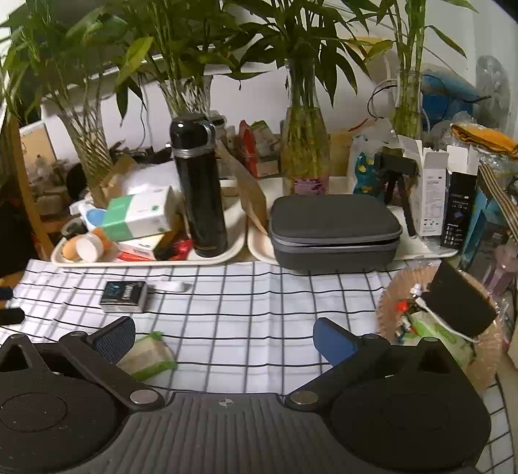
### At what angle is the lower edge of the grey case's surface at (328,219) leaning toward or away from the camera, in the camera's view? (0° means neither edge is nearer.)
59° toward the camera

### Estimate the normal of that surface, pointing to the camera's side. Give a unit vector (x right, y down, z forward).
x=-0.11, y=-0.82, z=-0.56

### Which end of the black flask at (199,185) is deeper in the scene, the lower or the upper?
the lower end

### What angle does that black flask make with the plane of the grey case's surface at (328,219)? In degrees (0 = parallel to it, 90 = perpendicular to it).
83°

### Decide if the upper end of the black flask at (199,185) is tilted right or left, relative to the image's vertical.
left

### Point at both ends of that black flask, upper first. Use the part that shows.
(187,113) and (211,257)

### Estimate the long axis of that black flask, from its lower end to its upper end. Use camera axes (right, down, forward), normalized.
x=-0.02, y=-0.79, z=-0.62

